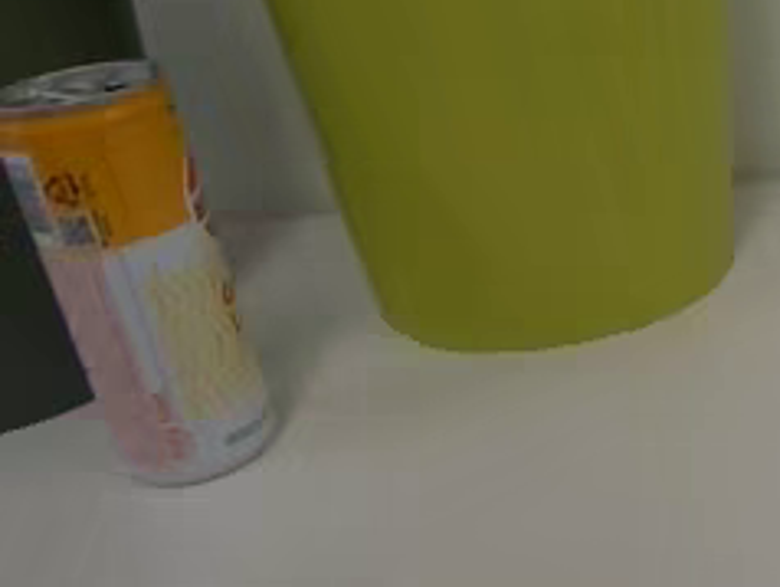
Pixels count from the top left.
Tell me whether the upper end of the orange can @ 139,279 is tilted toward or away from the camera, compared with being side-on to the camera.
toward the camera
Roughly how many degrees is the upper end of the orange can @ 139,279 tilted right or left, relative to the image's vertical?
left by 17°
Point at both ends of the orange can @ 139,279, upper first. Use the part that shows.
75,67 and 201,480
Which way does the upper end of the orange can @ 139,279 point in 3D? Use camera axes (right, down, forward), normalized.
(-0.18, -0.91, -0.38)
